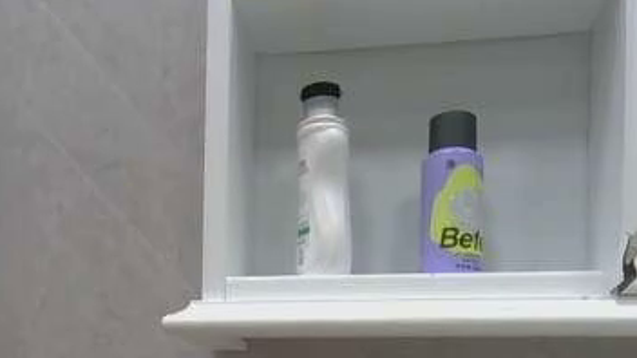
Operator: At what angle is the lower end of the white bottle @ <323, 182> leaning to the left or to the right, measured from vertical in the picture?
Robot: 2° to the right
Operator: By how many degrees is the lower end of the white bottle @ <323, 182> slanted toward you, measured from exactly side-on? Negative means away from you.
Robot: 21
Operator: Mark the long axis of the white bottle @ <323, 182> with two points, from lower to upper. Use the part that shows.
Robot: <326, 274> and <320, 82>
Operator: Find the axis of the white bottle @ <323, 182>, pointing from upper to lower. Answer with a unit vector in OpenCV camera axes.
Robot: (0.04, 0.94, -0.35)
